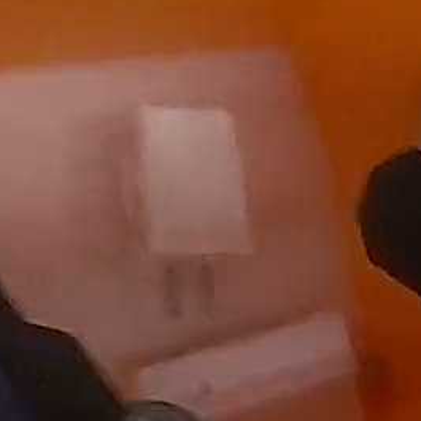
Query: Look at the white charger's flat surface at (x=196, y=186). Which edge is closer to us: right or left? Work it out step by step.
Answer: Normal (right, down, forward): x=0.42, y=-0.33, z=-0.85
Result: the left edge
